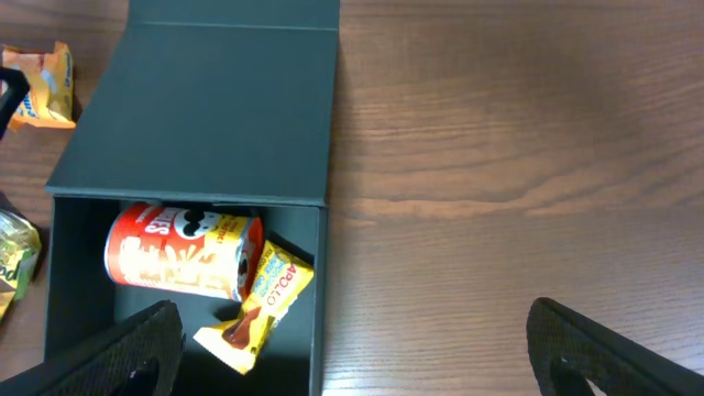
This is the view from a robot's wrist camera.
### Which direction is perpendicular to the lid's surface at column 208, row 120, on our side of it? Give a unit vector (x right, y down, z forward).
(0.02, -0.47, -0.88)

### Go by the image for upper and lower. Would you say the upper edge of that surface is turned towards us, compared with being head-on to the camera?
no

